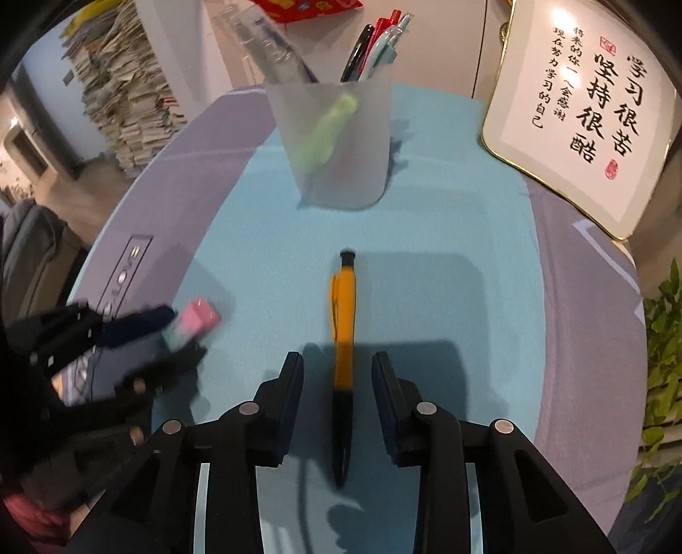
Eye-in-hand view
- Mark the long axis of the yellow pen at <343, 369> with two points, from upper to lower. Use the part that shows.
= <344, 250> and <341, 487>
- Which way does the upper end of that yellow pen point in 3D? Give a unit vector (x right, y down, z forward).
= (0.01, -0.90, 0.44)
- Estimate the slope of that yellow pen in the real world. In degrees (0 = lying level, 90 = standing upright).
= 1 degree.
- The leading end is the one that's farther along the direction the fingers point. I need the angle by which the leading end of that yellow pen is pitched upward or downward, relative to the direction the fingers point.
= 52 degrees upward.
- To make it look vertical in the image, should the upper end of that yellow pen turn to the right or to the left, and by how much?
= Turn it 1 degree to the left.
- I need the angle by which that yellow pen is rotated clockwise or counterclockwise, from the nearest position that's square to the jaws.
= 1 degree clockwise.
